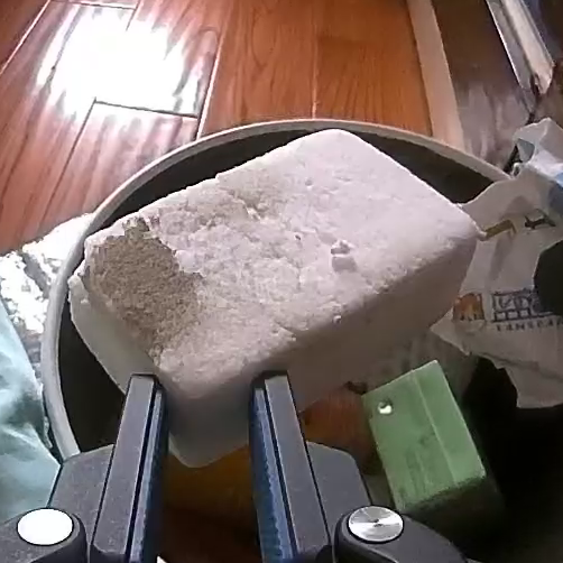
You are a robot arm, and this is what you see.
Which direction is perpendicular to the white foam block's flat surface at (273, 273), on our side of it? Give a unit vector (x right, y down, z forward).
(0.09, -0.65, -0.76)
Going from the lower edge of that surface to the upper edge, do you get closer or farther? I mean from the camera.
Farther.
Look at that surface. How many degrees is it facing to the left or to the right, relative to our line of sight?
6 degrees right.
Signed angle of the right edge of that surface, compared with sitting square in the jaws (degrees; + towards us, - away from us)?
0
